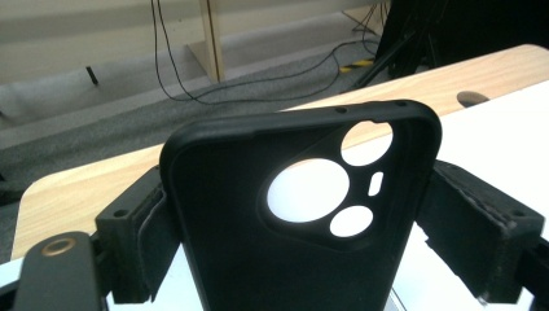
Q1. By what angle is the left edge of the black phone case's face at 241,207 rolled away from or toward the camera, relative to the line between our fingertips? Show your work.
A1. Normal (right, down, forward): (0.15, 0.48, -0.87)
Line between the fingertips: (1.00, 0.01, 0.00)
Result: Toward the camera by 9 deg

